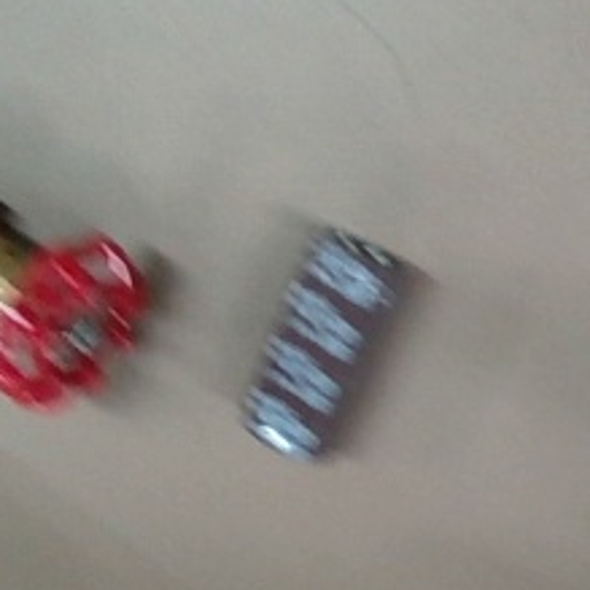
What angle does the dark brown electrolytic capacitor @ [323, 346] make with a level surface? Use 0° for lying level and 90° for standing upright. 2 degrees
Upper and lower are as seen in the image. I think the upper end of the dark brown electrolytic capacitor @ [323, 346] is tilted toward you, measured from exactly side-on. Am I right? yes
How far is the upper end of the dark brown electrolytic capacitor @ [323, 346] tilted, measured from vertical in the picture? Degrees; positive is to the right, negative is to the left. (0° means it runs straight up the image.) 22
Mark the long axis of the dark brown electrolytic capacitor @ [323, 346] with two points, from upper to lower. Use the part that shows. [366, 242] and [281, 451]
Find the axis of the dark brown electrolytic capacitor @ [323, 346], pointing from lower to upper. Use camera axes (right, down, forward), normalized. (0.37, -0.91, -0.20)
